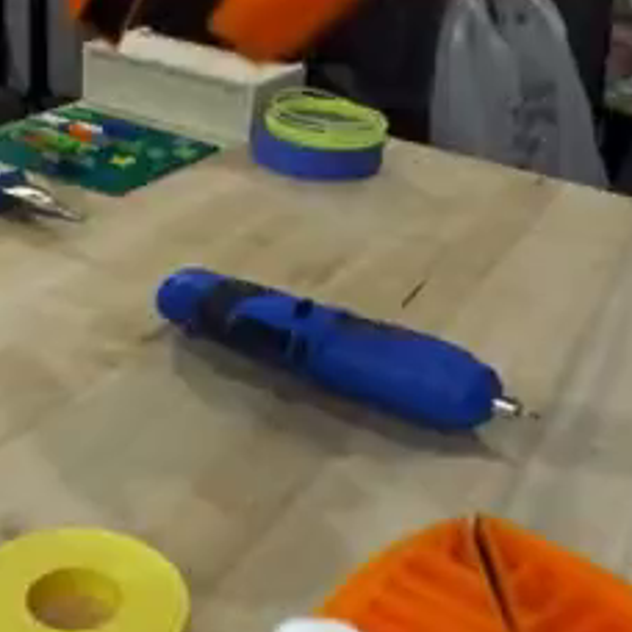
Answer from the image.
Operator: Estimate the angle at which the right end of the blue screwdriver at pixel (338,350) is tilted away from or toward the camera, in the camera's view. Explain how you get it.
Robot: Ends: right (520,414); left (160,286)
Axis, left to right (right, down, forward): [0.87, 0.30, -0.40]
Result: 22 degrees toward
